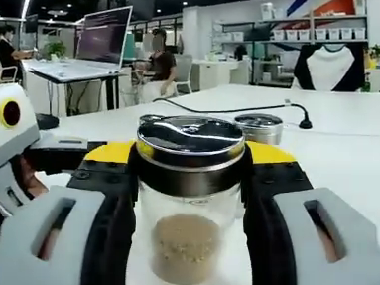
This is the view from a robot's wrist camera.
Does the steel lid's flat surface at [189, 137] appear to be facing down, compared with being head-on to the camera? no
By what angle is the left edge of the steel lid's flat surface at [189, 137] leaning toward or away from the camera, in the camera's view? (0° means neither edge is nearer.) toward the camera by 6°
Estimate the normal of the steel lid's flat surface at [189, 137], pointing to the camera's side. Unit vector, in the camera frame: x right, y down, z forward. [0.05, -0.84, -0.54]
